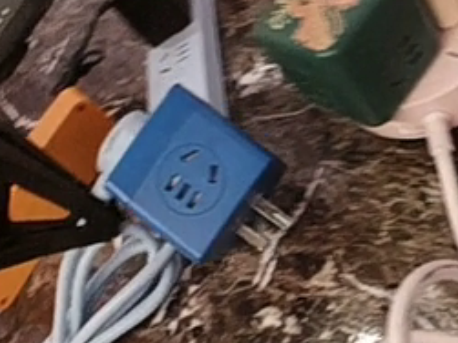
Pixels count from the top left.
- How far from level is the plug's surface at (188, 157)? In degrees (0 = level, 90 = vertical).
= 31 deg
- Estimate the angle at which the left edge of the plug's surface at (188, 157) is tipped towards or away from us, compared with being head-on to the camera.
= Away by 15 deg
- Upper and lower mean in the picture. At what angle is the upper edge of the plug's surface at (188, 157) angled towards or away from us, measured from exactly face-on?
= Away by 13 deg
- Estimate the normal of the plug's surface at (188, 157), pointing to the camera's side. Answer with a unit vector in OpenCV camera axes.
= x=-0.19, y=-0.20, z=-0.96
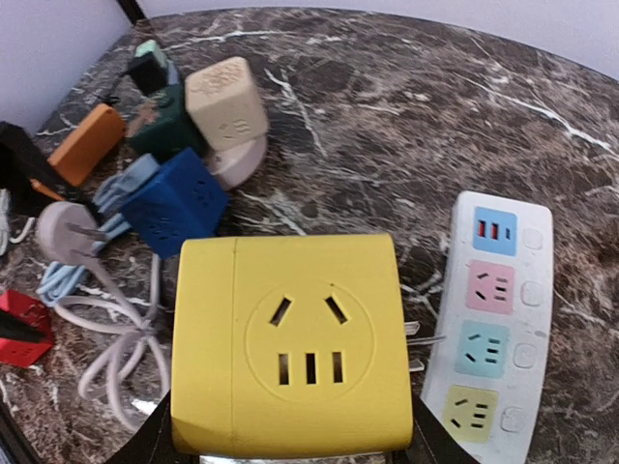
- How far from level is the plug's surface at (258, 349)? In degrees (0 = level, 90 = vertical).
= 12 deg
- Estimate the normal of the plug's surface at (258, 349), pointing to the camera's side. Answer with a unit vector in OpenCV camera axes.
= x=0.03, y=-0.43, z=-0.90
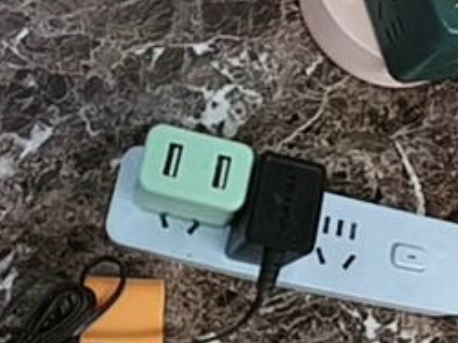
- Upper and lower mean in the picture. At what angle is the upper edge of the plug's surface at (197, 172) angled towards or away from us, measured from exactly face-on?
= Away by 13 deg
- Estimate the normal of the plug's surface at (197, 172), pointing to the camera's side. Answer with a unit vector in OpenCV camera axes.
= x=0.15, y=-0.23, z=-0.96
